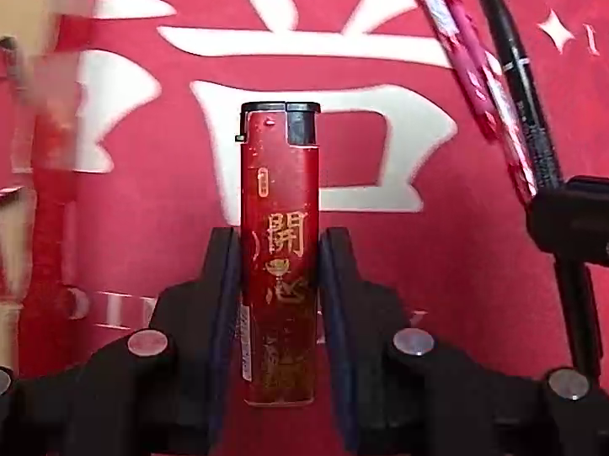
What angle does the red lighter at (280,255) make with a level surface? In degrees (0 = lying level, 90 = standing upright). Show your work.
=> Ends: upper (275,102); lower (284,408)
Axis, lower to upper (right, down, forward): (-0.03, -0.99, -0.13)
Up: (0.21, -0.04, -0.98)
Result: 10 deg.
